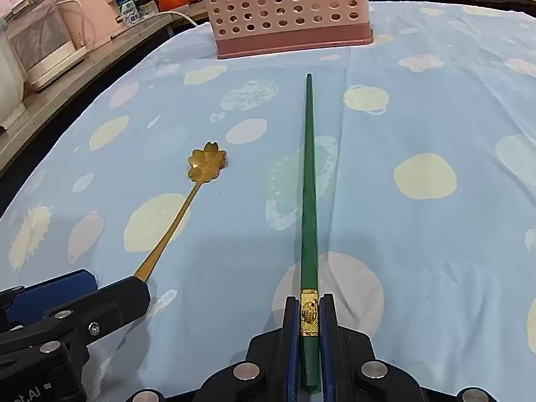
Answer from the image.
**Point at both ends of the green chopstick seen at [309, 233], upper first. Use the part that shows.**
[309, 74] and [310, 392]

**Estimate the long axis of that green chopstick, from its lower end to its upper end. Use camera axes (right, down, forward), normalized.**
x=0.09, y=-0.69, z=0.72

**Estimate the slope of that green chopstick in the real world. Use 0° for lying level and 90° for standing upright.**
3°.

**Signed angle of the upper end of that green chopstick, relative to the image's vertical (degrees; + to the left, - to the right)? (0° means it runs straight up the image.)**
0

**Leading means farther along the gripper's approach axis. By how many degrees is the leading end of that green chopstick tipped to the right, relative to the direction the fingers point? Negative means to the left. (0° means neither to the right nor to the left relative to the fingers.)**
0

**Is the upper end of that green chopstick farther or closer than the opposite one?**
Farther.

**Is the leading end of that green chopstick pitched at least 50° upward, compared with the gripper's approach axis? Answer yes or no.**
No.

